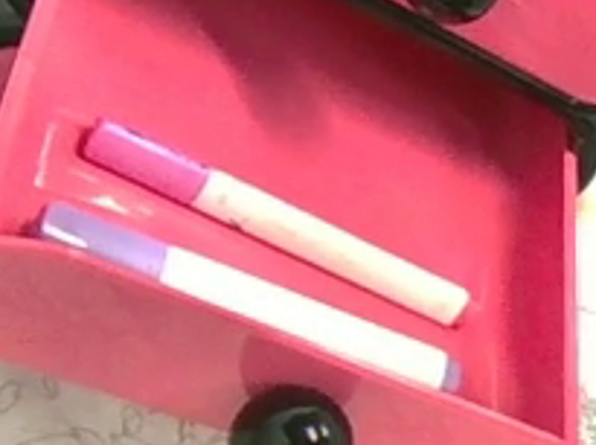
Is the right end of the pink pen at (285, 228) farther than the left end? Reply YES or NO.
YES
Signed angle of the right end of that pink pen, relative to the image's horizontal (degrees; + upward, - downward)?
-25
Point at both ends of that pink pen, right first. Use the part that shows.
(464, 310) and (86, 136)
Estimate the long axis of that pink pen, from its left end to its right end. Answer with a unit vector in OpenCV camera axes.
x=0.86, y=0.41, z=0.29
